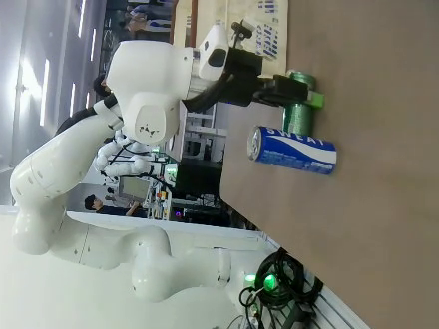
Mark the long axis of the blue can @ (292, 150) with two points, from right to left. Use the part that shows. (336, 161) and (248, 141)
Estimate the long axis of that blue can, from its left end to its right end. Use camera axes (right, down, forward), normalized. [0.97, 0.15, 0.21]
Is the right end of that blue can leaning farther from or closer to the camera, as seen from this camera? farther from the camera
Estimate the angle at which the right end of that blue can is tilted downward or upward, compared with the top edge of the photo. downward by 13 degrees
